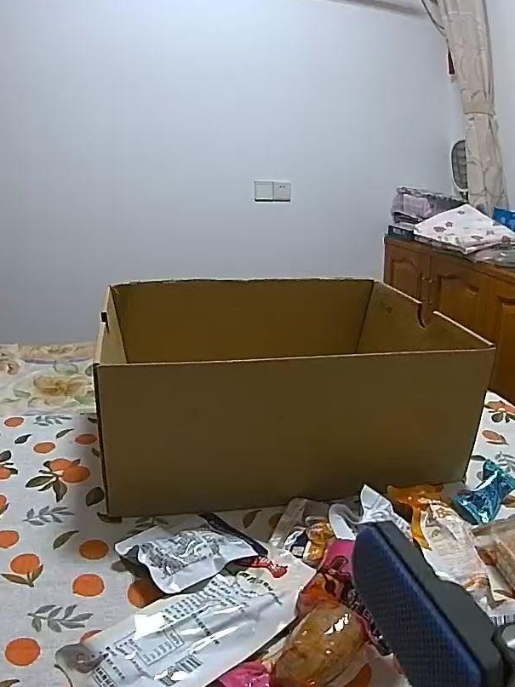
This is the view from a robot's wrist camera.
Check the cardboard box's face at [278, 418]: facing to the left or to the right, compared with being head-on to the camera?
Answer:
to the right
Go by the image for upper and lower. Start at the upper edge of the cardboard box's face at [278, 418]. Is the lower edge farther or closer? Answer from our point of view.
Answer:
farther
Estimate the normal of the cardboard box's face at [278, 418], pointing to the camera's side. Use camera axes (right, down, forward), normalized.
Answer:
[0.23, 0.36, -0.90]
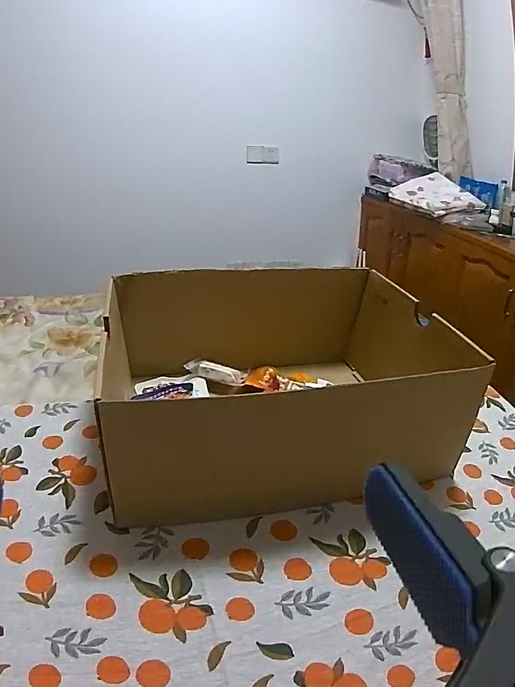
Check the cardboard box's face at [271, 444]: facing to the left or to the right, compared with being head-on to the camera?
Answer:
to the right
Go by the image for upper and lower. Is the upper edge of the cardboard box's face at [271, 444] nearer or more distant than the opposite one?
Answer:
nearer
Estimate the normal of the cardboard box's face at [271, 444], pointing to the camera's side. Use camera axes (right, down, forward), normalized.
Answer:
[0.25, 0.50, -0.83]
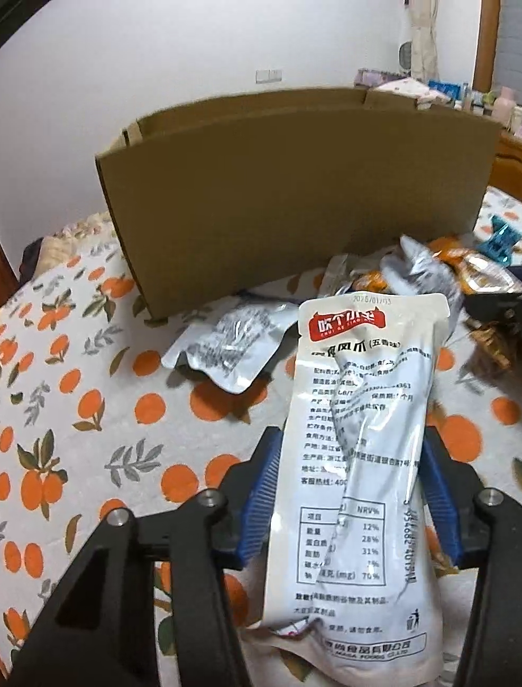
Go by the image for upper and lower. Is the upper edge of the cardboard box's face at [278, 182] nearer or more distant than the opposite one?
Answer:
nearer
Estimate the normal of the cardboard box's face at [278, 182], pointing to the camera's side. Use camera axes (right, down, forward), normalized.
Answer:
[0.32, 0.70, -0.64]
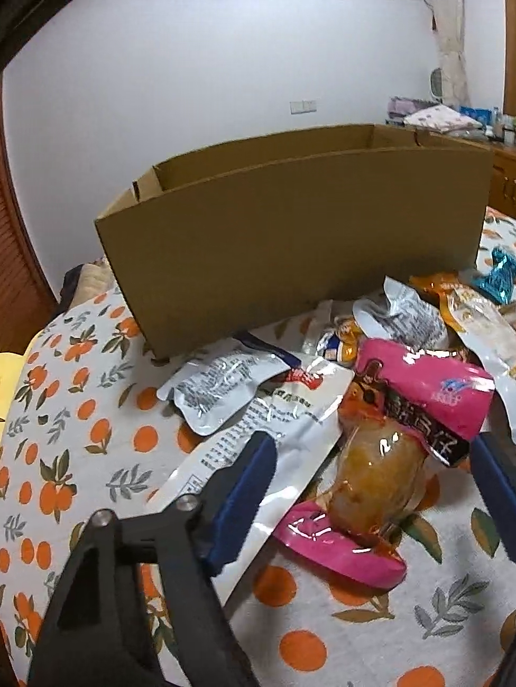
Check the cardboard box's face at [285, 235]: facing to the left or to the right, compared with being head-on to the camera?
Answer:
to the right
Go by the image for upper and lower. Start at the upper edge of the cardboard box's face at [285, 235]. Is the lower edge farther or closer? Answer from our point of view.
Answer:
farther
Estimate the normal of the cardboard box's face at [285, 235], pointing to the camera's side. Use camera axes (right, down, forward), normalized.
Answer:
[0.20, 0.64, -0.74]
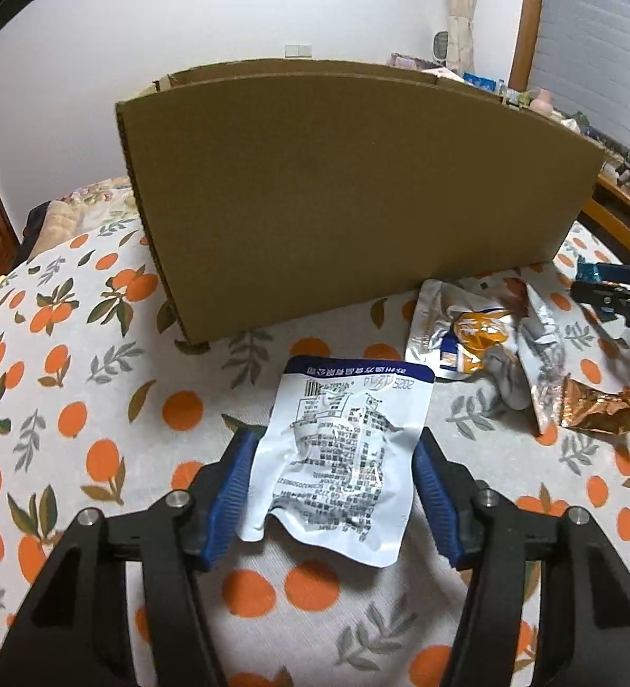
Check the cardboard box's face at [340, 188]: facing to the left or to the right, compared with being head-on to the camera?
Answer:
to the right
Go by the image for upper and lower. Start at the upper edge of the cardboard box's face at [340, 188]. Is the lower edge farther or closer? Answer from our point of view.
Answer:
farther
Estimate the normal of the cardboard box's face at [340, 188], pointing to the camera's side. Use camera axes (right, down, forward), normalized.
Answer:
[0.35, 0.77, -0.54]
